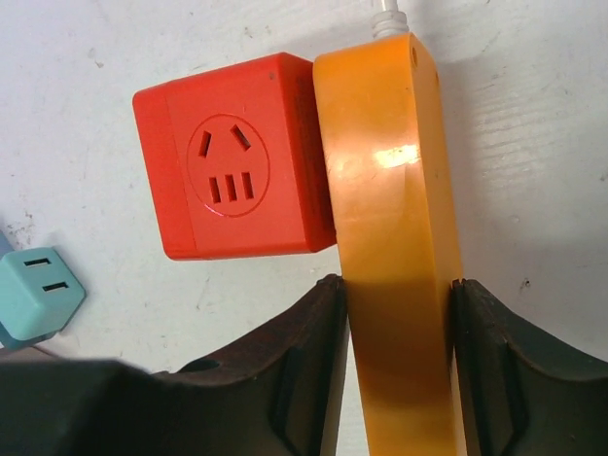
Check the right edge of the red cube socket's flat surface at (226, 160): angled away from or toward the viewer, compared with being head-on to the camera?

toward

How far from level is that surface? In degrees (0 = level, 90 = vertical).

3 degrees

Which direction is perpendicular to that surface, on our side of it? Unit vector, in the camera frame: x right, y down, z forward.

x=-0.48, y=0.17, z=-0.86

